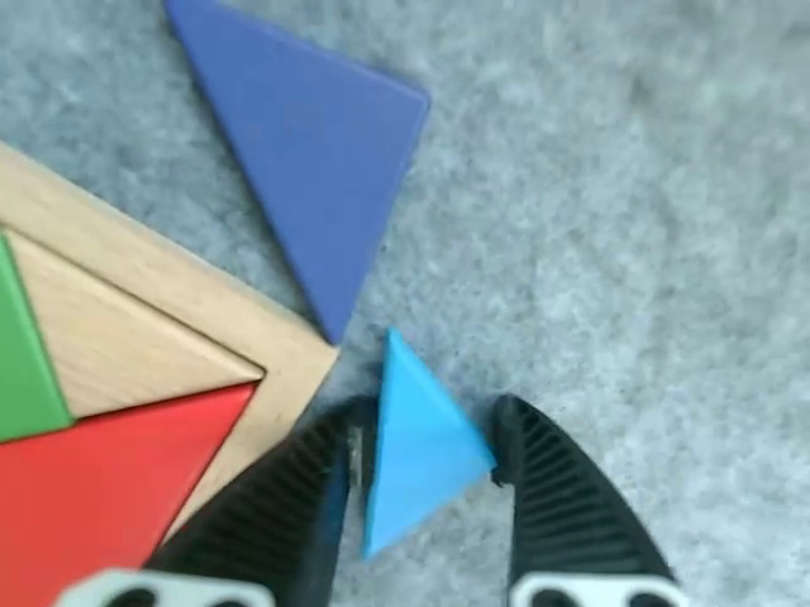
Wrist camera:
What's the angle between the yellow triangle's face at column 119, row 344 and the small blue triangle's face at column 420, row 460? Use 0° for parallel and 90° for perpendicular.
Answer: 3 deg.
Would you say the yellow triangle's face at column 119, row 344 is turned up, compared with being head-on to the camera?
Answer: No.
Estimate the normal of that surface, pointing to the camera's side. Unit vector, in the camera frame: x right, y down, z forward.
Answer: x=0.08, y=0.20, z=-0.98
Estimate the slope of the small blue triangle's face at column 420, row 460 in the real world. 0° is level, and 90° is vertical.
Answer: 4 deg.
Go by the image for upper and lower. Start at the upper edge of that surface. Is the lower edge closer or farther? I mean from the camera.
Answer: Farther.
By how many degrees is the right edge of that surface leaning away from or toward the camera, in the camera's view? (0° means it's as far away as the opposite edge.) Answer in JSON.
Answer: {"direction": "away", "degrees": 6}
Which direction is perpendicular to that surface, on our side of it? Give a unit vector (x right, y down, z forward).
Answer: x=0.07, y=0.14, z=-0.99
